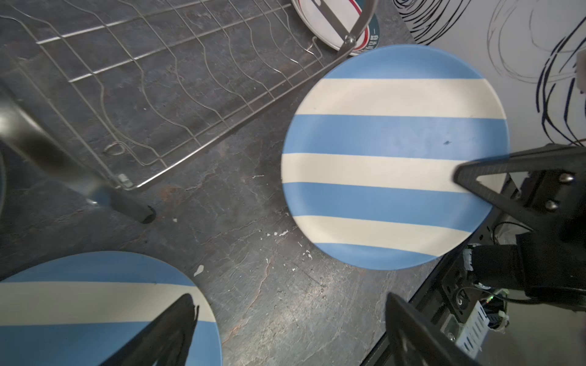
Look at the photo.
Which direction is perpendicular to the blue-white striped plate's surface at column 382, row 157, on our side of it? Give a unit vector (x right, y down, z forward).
[-0.13, 0.29, -0.95]
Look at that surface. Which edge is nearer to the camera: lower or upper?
upper
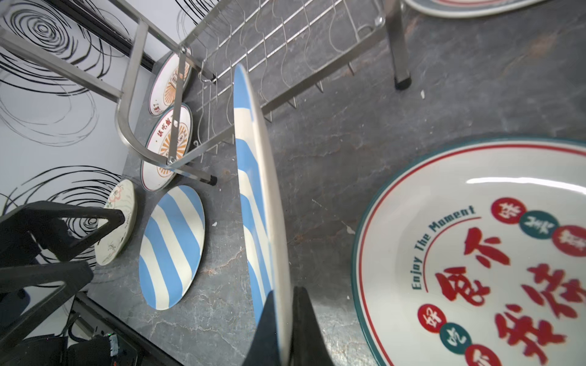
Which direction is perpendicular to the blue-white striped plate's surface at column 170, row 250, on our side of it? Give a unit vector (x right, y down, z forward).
[-0.51, -0.27, -0.82]
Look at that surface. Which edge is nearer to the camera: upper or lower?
lower
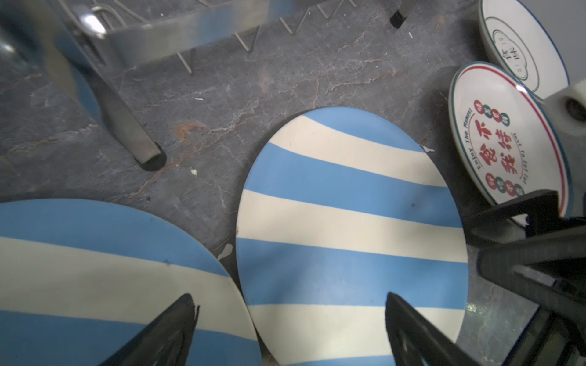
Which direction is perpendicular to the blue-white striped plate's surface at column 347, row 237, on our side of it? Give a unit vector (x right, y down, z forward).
[0.32, -0.24, -0.92]
